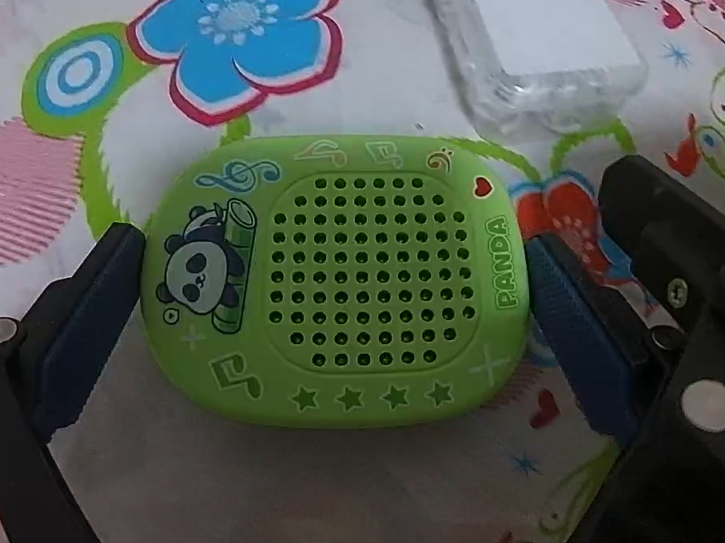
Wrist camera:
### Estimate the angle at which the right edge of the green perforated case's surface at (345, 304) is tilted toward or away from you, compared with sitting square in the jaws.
toward by 1°

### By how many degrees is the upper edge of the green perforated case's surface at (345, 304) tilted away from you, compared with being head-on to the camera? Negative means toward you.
12

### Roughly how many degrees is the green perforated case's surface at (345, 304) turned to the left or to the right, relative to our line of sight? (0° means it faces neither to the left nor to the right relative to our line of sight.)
right by 1°

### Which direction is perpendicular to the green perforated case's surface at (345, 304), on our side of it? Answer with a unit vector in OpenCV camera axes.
(0.05, -0.27, -0.96)

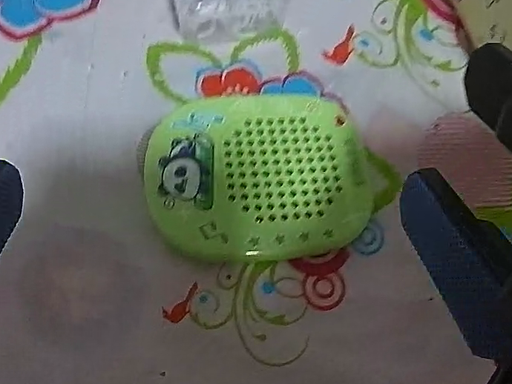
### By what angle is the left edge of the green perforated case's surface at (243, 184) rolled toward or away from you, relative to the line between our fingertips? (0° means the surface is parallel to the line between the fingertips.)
toward by 2°

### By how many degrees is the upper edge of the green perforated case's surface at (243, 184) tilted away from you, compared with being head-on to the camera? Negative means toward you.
24

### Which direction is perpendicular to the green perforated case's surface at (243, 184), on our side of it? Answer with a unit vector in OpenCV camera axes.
(0.13, -0.38, -0.91)

